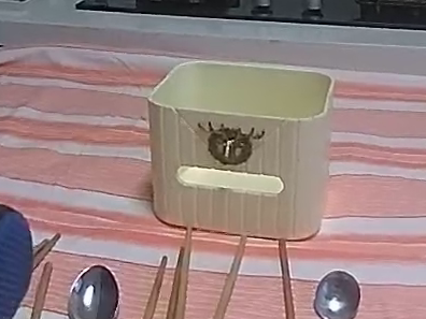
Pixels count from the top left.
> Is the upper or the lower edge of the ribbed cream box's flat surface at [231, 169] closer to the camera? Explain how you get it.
Normal (right, down, forward): x=-0.26, y=0.45, z=-0.86
Result: the upper edge
